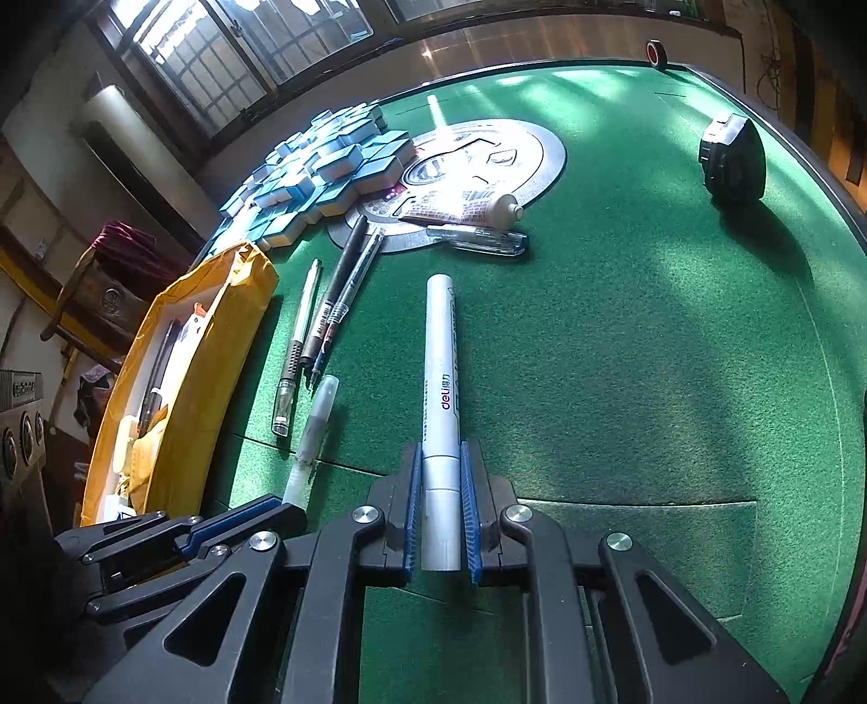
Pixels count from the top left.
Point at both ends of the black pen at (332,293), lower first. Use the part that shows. (302,371) and (366,216)
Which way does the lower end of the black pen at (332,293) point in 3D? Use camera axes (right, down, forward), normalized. x=-0.14, y=0.85, z=-0.51
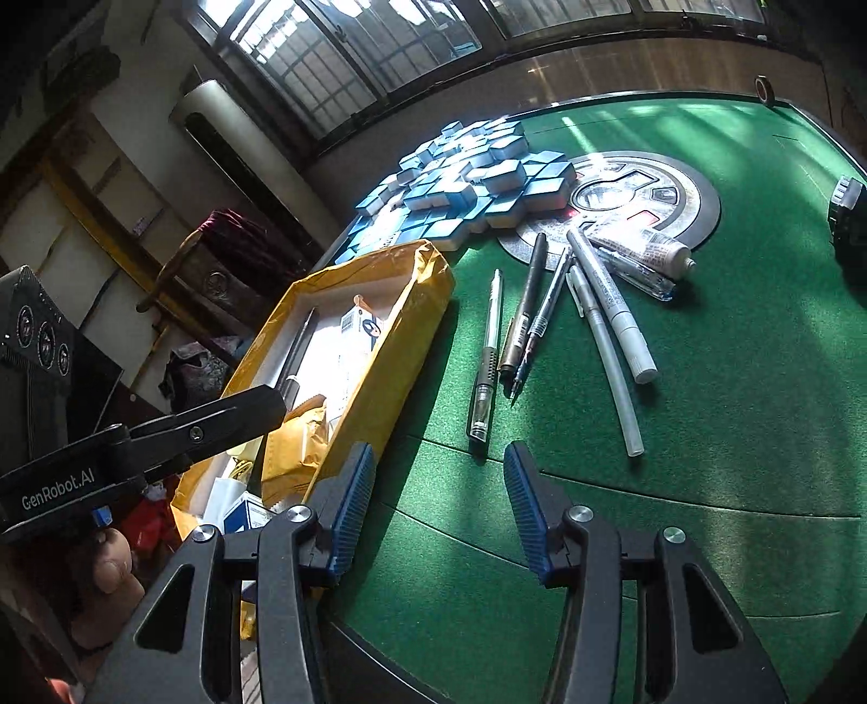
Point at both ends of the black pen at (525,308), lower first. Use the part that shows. (502,382) and (545,234)
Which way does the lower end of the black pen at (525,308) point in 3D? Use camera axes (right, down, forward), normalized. x=-0.37, y=0.80, z=-0.47
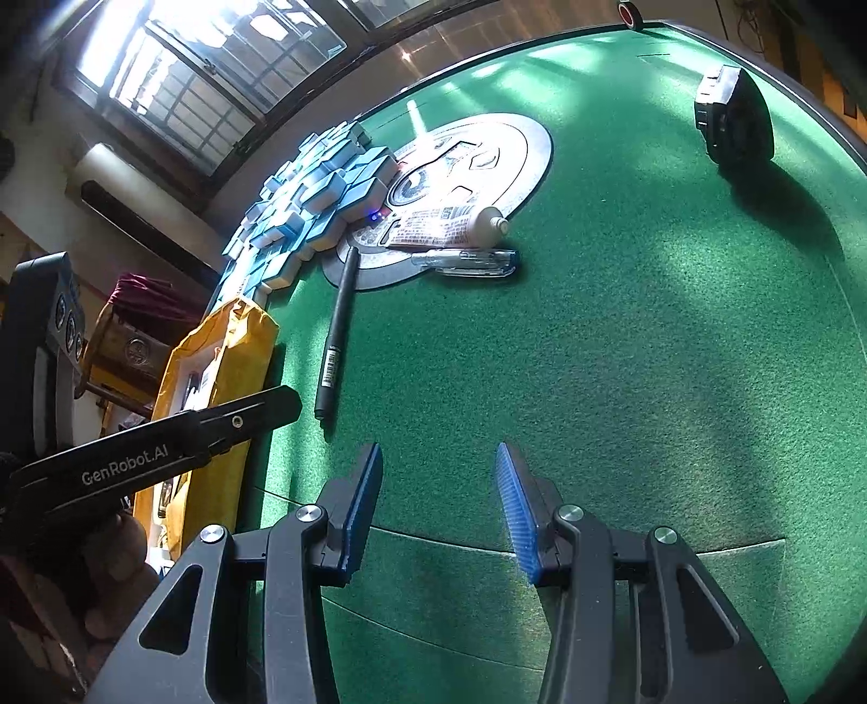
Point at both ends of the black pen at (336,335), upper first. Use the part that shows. (356,247) and (321,424)
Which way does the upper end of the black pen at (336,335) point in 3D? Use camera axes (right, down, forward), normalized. x=0.01, y=-0.85, z=0.53
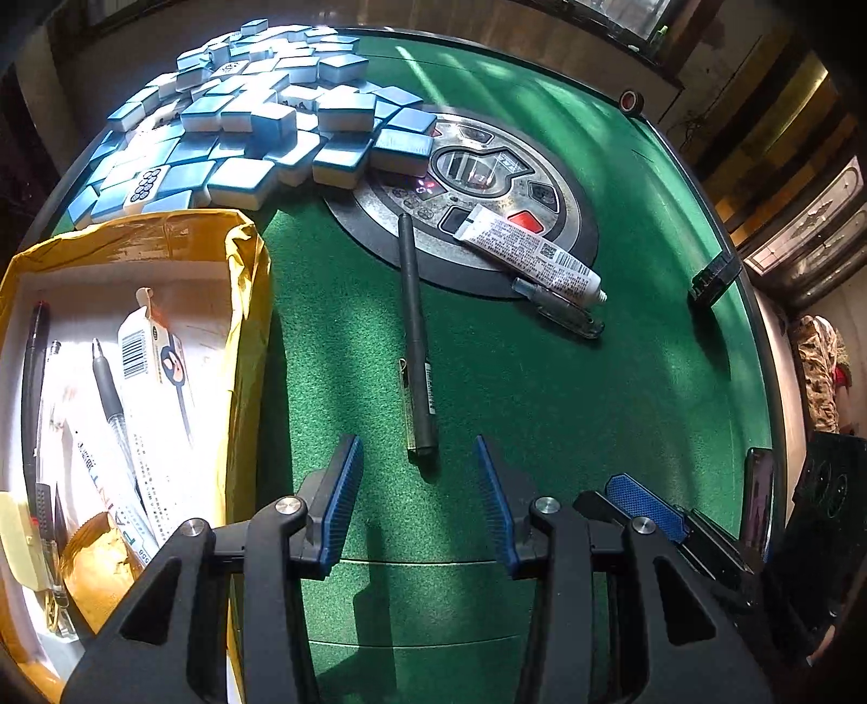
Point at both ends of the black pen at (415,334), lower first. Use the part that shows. (426,454) and (403,213)
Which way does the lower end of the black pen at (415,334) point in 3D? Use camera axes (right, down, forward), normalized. x=0.11, y=0.92, z=-0.37
